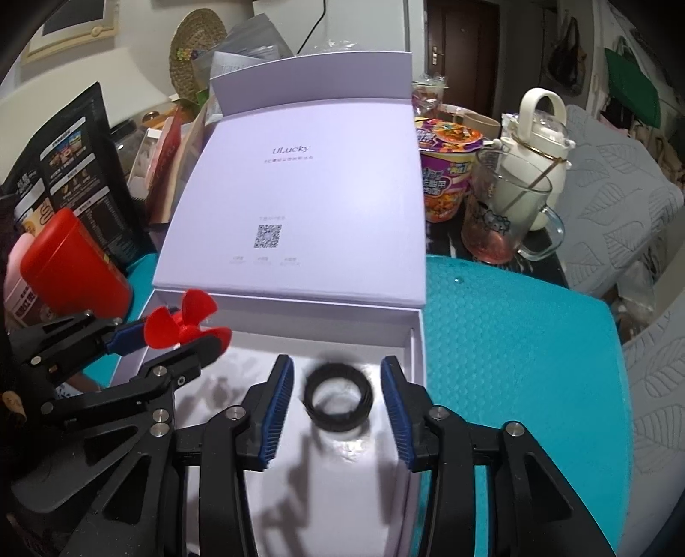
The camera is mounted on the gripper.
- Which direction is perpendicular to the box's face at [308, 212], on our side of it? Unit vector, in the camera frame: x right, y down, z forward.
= [-0.11, -0.32, -0.94]
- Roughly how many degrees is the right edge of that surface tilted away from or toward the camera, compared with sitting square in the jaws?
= Toward the camera by 8 deg.
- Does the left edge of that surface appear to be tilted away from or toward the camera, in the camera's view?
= Away from the camera.
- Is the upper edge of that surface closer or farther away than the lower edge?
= Farther away.
